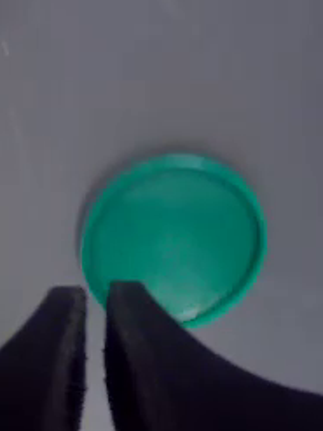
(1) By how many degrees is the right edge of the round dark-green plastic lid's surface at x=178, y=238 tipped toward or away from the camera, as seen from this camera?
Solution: Away by 10°.
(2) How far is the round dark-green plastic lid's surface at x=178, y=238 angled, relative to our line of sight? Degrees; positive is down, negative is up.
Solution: 7
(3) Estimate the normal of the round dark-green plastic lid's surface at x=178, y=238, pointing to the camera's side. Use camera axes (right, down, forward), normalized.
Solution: [0.13, 0.07, -0.99]
